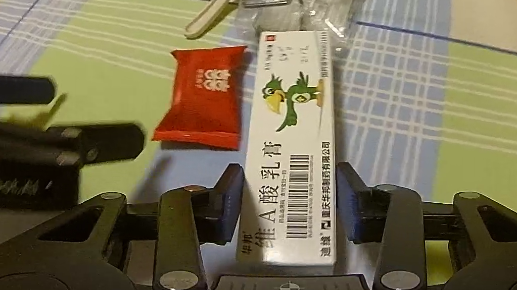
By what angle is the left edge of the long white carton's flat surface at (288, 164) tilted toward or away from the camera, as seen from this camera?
away from the camera by 5°
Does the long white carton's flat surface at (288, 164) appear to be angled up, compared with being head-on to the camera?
yes
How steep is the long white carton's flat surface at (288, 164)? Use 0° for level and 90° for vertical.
2°
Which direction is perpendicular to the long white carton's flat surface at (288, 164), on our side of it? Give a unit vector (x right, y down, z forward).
[-0.14, -0.48, -0.87]
